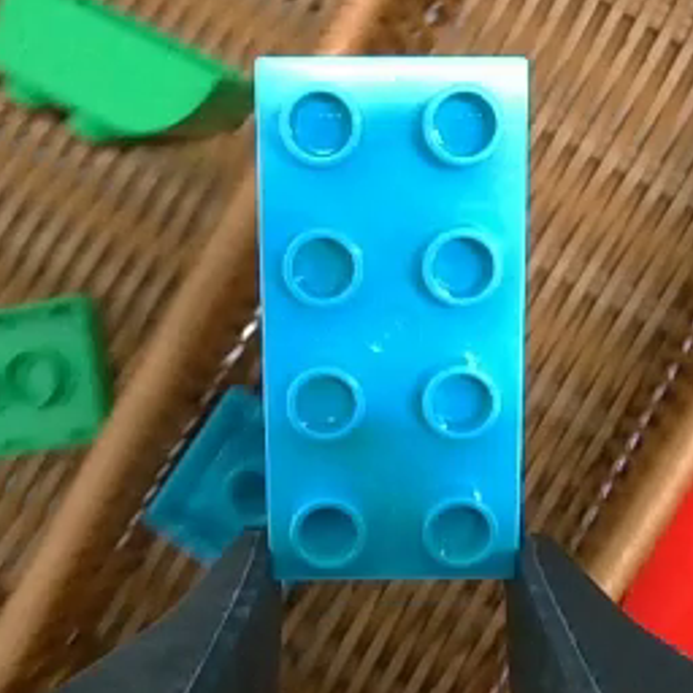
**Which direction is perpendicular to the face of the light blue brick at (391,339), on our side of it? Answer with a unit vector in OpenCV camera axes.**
(-0.04, 0.17, -0.98)

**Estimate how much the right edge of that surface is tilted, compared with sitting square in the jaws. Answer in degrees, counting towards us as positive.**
-1

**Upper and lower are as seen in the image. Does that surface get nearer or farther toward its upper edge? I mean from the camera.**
Nearer.

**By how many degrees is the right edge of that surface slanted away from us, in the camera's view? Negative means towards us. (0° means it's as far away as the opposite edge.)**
0

